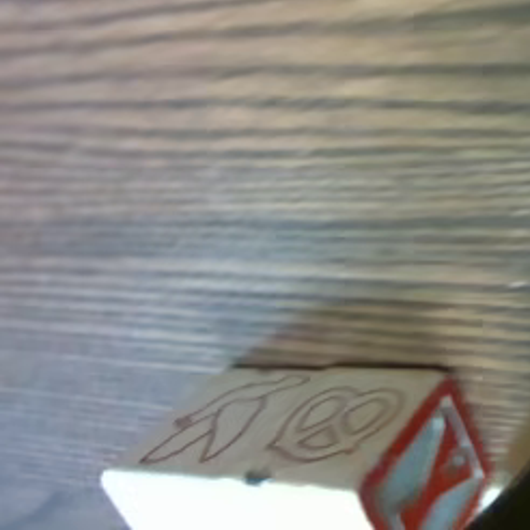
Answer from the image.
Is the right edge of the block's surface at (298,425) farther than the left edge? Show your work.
Normal (right, down, forward): [-0.40, -0.84, -0.36]
Result: No.
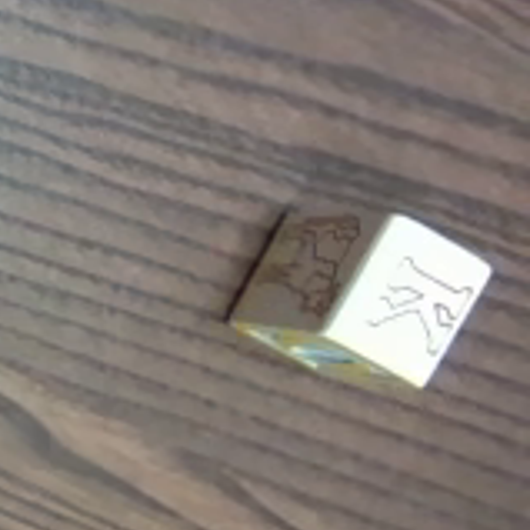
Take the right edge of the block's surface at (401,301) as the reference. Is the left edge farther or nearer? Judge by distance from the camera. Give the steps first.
Normal (right, down, forward): [0.68, 0.07, -0.73]
Result: Nearer.
